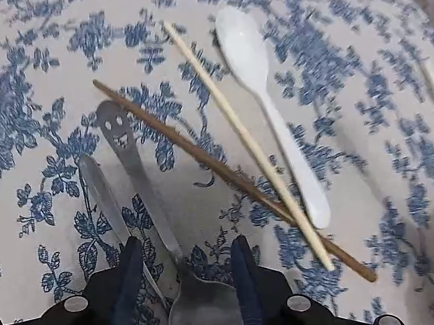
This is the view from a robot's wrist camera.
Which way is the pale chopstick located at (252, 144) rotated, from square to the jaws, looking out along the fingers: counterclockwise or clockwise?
Counterclockwise.
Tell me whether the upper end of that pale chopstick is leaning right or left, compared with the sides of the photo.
Left.
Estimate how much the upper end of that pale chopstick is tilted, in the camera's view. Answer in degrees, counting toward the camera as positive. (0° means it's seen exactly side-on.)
-22
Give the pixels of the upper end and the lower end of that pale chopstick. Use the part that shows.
(163, 23) and (331, 271)
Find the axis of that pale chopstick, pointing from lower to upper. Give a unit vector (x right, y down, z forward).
[-0.50, -0.81, 0.30]
